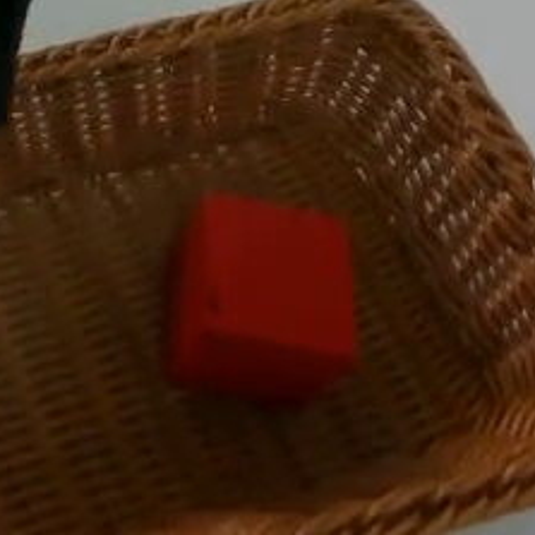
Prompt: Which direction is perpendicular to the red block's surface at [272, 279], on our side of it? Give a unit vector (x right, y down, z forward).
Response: (0.35, -0.40, -0.85)

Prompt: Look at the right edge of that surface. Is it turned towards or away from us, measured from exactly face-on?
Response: Away

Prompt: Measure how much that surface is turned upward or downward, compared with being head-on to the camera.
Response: Up by 25°

